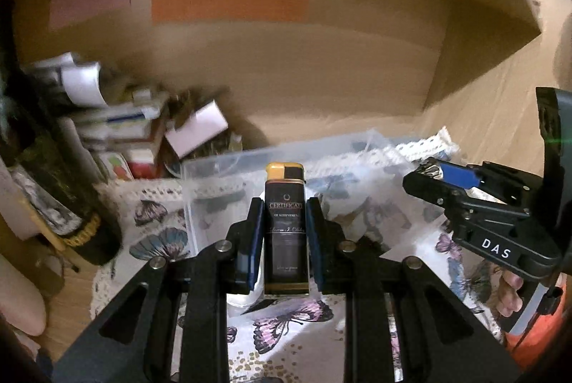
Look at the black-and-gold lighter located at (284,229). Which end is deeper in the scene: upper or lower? upper
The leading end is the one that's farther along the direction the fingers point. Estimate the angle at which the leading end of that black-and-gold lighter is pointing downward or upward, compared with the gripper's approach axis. 40 degrees up
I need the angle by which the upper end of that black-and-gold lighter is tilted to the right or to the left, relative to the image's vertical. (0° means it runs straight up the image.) 1 degree right
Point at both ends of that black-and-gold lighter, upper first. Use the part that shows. (285,162) and (284,295)
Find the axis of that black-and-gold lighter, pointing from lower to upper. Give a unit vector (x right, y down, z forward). x=0.01, y=-0.92, z=0.40
